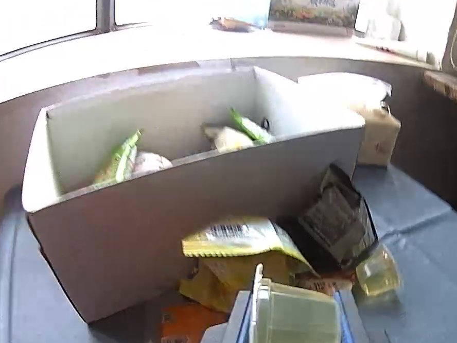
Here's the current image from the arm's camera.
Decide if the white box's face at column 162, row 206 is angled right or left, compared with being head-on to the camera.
right
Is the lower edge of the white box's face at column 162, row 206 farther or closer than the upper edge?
farther
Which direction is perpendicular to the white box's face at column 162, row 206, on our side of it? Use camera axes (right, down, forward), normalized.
(0.45, 0.46, -0.76)
